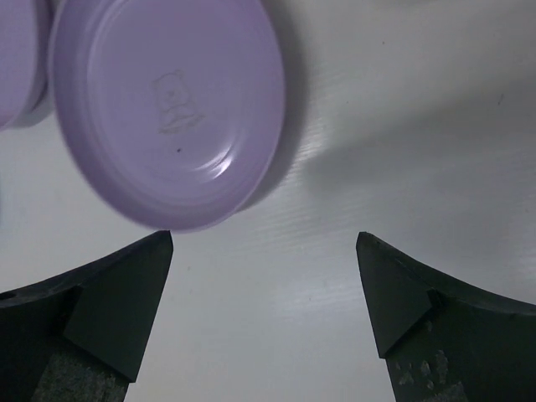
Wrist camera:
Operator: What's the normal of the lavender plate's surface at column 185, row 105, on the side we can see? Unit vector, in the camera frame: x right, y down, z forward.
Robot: [-0.37, 0.23, -0.90]
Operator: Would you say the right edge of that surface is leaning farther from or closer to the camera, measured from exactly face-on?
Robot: Closer
